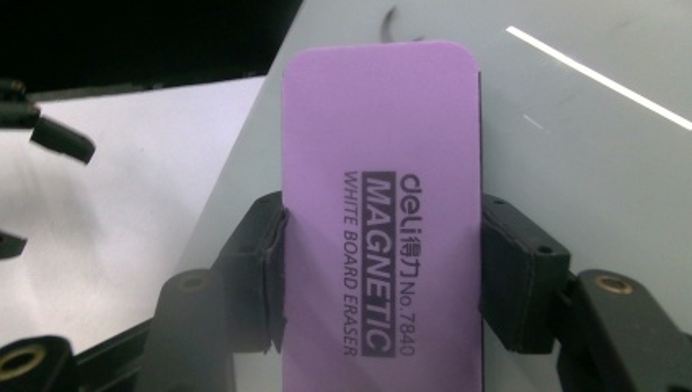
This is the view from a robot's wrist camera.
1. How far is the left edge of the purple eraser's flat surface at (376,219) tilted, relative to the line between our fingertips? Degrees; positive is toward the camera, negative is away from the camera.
-9
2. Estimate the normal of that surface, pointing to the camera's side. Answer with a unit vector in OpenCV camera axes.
(-0.14, -0.01, -0.99)
